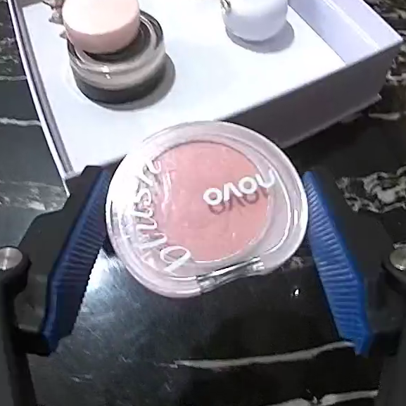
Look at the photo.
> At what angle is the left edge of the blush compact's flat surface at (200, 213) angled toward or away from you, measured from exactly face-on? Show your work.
Normal (right, down, forward): (0.06, -0.33, -0.94)
Result: 3 degrees toward me
